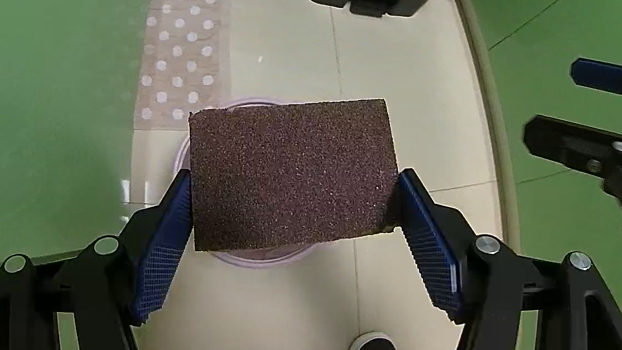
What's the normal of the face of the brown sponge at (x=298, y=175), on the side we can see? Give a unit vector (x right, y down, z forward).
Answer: (0.12, -0.13, -0.98)
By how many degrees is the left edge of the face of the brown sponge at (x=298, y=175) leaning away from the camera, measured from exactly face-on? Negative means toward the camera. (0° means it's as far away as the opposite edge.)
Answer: -5
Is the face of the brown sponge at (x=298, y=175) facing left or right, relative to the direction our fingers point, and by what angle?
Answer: Right by 5°
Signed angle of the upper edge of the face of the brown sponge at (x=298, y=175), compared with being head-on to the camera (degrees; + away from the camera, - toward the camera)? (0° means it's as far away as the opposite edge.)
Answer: 7
